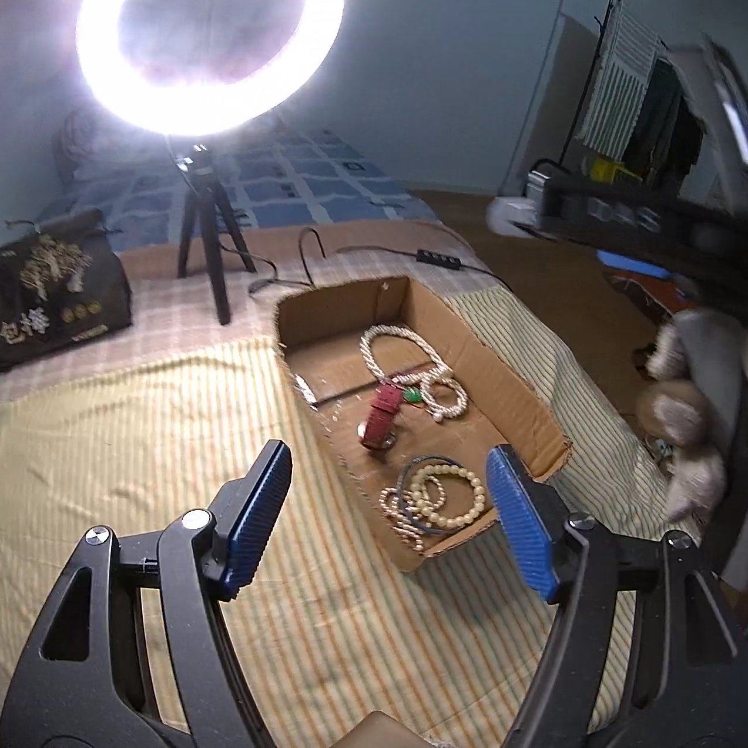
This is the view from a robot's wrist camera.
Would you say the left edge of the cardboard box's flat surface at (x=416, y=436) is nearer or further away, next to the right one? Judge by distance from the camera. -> nearer
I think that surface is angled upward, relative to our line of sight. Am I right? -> yep
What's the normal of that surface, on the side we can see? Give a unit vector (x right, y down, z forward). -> (0.14, -0.64, -0.75)
